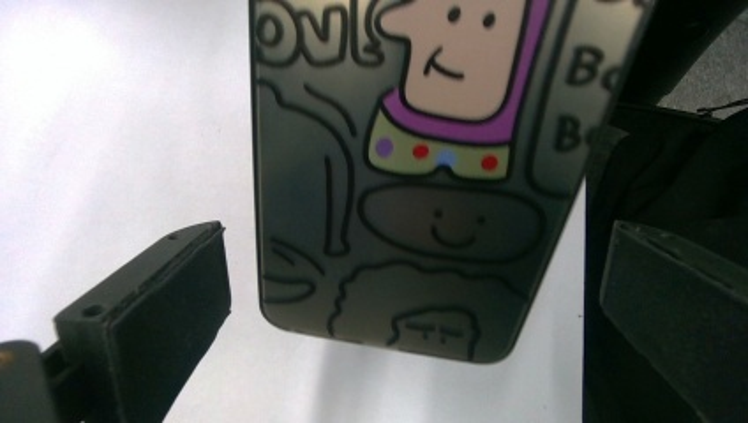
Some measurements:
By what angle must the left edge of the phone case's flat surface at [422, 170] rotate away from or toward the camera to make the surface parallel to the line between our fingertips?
turn it toward the camera by 7°
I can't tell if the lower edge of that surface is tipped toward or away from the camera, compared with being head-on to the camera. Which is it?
away from the camera
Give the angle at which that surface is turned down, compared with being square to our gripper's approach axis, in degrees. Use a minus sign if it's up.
9
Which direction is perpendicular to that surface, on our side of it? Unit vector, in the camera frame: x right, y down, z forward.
(-0.13, 0.45, -0.89)
